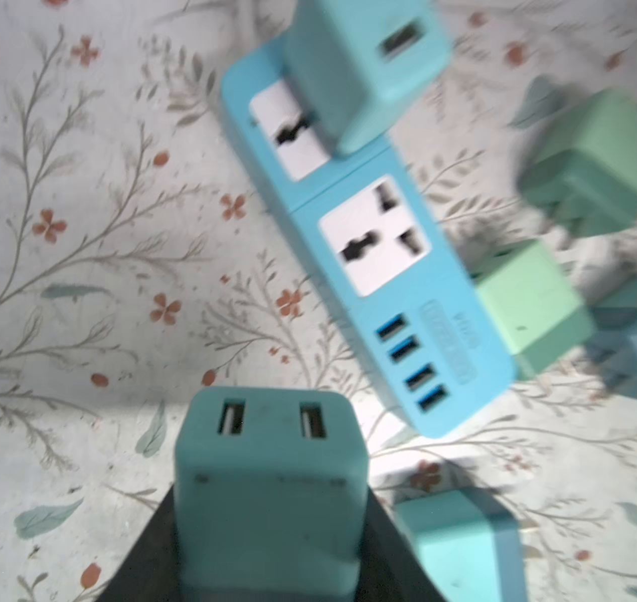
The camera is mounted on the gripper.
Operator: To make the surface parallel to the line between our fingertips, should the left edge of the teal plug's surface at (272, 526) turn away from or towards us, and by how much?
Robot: 0°
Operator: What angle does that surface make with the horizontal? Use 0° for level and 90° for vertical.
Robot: 14°
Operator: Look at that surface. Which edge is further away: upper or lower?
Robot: Lower
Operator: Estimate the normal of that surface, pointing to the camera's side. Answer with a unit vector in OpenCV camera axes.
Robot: (0.15, 0.24, -0.96)
